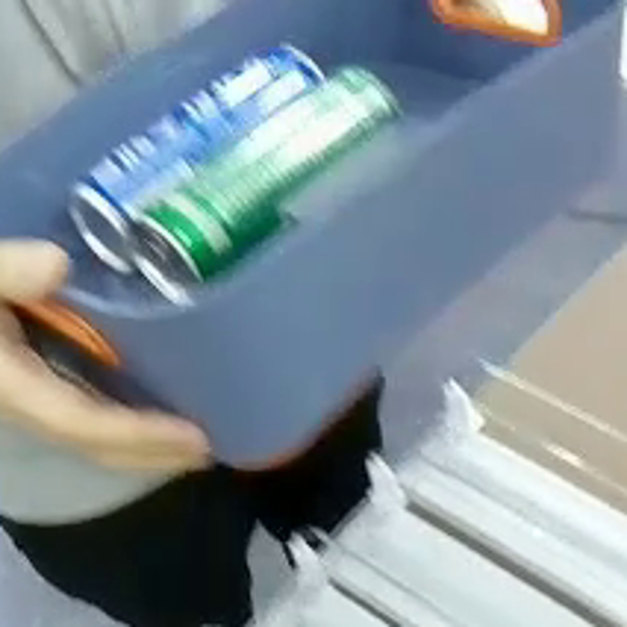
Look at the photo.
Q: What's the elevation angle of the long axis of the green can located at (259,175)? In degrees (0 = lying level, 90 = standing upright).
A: 1°
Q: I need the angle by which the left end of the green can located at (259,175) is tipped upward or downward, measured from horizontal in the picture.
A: Downward by 39°
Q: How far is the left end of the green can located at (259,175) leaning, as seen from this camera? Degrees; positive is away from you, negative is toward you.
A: -27
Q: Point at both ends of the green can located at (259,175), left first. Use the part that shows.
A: (143,275) and (380,81)
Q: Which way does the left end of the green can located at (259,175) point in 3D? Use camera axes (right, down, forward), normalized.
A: (-0.66, 0.64, -0.39)
